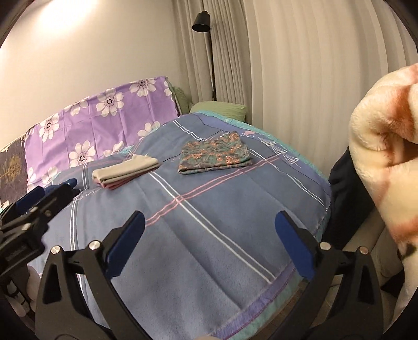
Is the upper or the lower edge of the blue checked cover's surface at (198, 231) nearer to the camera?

the lower edge

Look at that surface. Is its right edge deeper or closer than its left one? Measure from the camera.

closer

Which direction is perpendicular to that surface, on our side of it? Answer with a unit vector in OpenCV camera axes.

[-0.10, -0.84, -0.54]

